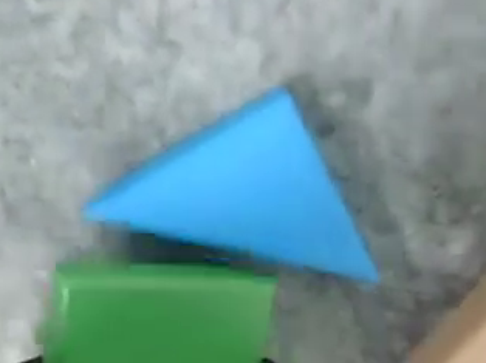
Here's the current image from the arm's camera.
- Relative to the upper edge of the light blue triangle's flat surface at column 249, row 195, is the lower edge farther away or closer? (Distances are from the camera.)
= farther away
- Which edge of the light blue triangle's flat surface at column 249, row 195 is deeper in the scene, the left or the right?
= the right edge
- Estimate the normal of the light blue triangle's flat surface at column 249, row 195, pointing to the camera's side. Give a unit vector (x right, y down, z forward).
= [0.13, 0.30, -0.95]
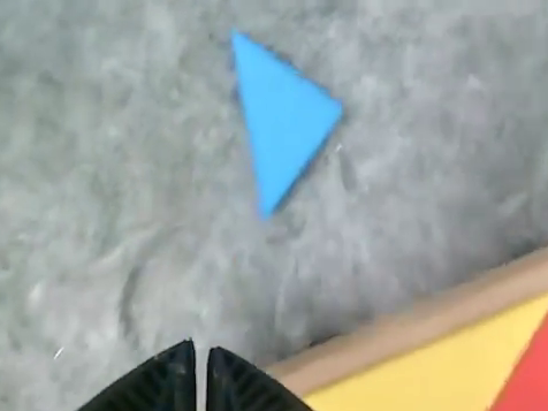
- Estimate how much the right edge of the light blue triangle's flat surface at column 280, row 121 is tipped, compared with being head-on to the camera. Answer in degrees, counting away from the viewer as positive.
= 4
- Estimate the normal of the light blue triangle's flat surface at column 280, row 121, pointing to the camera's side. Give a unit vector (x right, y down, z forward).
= [0.07, 0.16, -0.98]
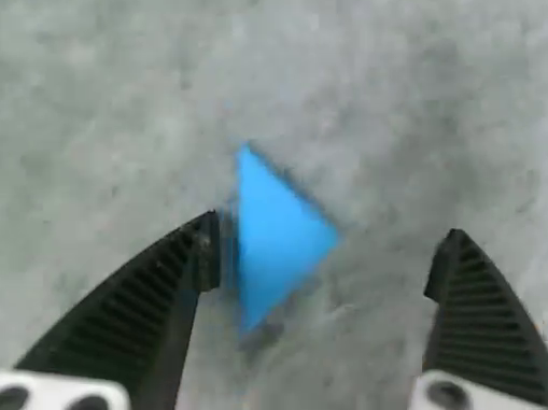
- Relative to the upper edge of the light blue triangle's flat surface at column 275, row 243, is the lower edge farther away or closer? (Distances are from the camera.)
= farther away
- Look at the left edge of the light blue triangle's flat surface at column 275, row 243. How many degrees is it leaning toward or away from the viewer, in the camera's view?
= 5 degrees toward the viewer
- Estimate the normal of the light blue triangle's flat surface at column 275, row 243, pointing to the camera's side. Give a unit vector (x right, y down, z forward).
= [0.09, 0.29, -0.95]
